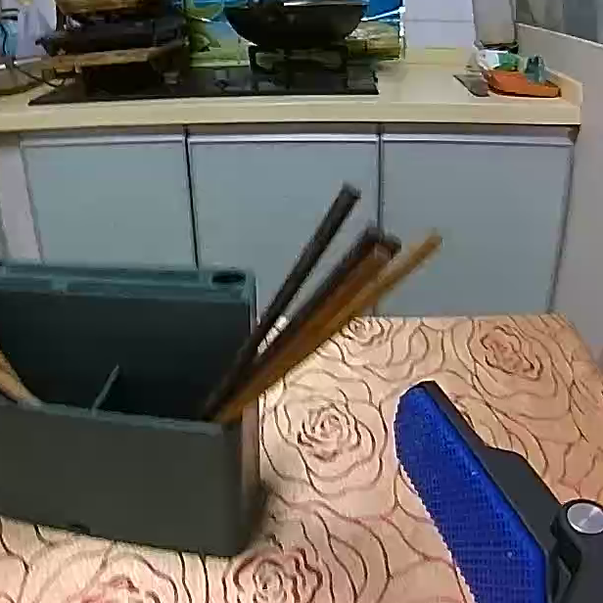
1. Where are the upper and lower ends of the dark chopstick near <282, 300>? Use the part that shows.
<353, 186> and <206, 412>
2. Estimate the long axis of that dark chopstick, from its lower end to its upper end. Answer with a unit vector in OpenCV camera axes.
(0.51, -0.76, -0.41)
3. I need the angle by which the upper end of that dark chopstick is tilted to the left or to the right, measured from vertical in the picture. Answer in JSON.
{"direction": "right", "degrees": 33}
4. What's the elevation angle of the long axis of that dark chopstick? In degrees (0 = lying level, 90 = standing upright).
59 degrees.
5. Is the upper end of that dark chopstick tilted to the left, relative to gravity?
No.
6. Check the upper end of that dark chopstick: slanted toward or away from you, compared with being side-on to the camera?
Toward.
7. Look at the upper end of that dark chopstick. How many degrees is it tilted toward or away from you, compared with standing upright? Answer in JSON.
{"direction": "toward", "degrees": 1}
